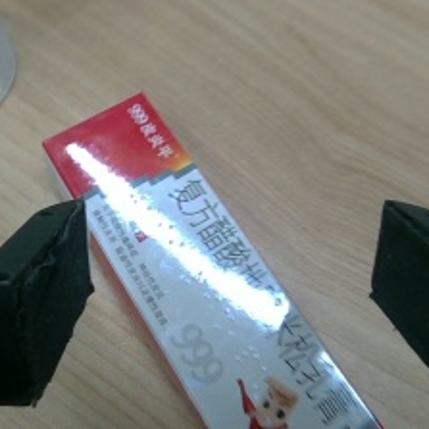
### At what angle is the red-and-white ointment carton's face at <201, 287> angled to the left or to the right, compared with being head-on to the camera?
to the right by 4 degrees

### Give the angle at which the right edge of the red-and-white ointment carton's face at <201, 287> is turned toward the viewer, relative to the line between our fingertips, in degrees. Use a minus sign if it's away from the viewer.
-3

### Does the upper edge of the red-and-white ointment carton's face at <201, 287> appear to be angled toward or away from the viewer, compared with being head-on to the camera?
away from the viewer

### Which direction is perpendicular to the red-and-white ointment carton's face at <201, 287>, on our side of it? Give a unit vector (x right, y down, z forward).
[0.09, -0.31, -0.95]

